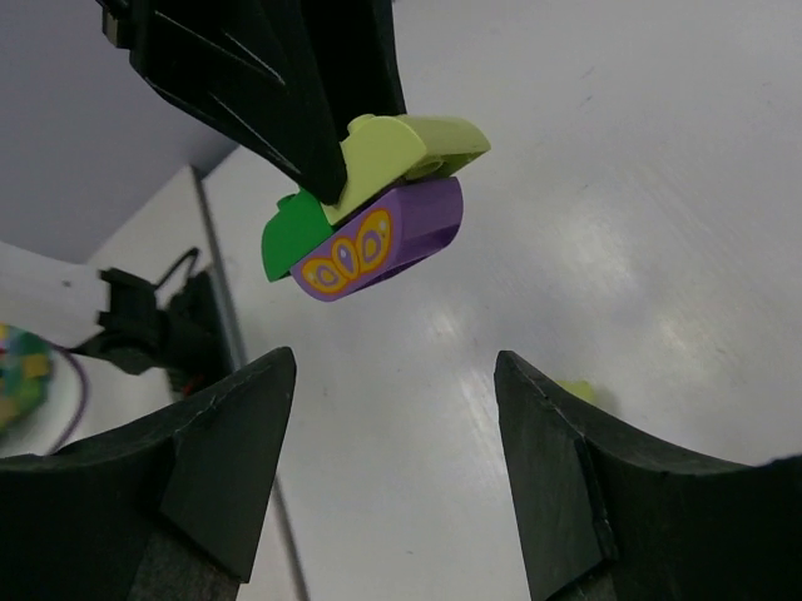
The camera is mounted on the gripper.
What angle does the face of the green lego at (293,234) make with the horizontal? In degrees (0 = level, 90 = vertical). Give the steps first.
Normal (right, down, forward): (-0.64, 0.27, -0.72)
Up: (-0.51, -0.27, -0.81)
Result: 33°
